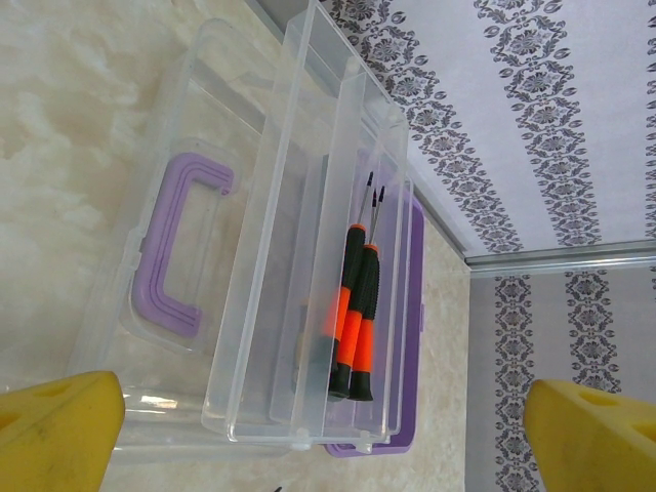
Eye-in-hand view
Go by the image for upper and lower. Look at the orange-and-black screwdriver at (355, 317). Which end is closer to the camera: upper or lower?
lower
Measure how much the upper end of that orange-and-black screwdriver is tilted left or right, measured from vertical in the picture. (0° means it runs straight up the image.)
right by 14°
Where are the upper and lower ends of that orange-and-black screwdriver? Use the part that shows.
(374, 241) and (335, 396)
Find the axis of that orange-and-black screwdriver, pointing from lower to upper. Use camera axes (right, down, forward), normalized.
(0.27, -0.86, 0.43)
